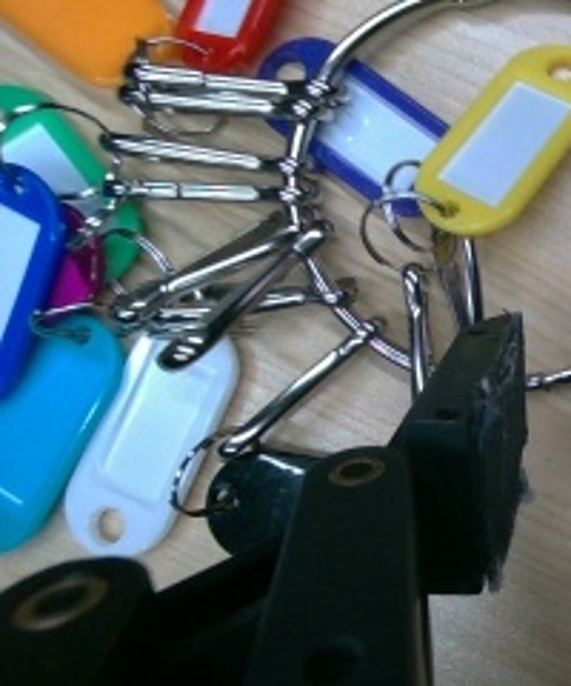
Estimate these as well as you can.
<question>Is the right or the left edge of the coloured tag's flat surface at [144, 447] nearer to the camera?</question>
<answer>Right</answer>
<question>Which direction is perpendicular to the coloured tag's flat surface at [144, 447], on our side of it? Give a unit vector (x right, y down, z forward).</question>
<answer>(-0.43, -0.07, -0.90)</answer>
